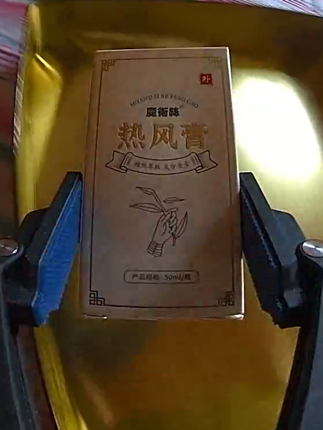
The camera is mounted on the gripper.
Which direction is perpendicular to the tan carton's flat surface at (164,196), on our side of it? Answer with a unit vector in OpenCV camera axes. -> x=-0.03, y=-0.14, z=-0.99
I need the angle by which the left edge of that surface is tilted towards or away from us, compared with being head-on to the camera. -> 1 degree away
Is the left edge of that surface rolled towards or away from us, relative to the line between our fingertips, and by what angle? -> 3 degrees away
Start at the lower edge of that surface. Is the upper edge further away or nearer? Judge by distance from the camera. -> Further away
